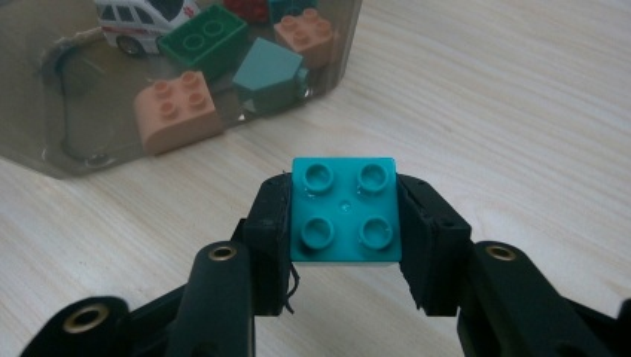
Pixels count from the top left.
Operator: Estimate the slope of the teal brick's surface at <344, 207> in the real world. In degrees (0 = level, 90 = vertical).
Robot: 4°
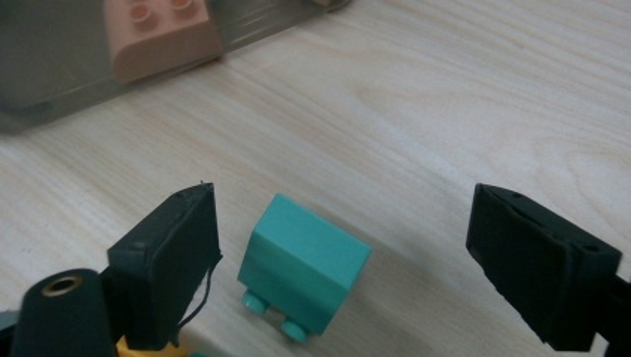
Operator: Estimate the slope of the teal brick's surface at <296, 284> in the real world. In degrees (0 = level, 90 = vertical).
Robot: 41°
